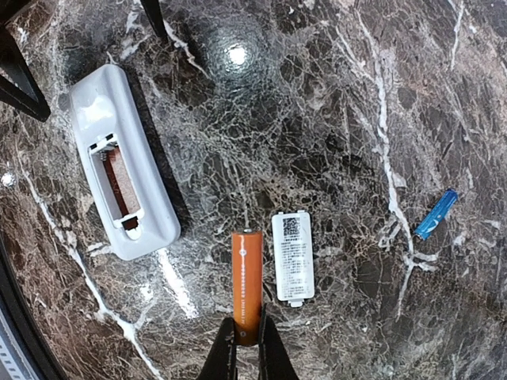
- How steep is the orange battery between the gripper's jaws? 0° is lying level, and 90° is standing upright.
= 3 degrees
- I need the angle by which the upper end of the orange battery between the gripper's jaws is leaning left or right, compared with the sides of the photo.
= right by 1 degree
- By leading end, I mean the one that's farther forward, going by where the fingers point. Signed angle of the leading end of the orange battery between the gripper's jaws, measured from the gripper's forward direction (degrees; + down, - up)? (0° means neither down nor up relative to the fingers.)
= -64
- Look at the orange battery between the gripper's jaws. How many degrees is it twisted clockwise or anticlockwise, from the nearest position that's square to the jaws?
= clockwise by 1 degree
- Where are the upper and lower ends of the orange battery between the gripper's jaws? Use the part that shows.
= (248, 229) and (246, 345)
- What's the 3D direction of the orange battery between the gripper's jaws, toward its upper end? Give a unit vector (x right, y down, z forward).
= (0.01, -1.00, 0.01)
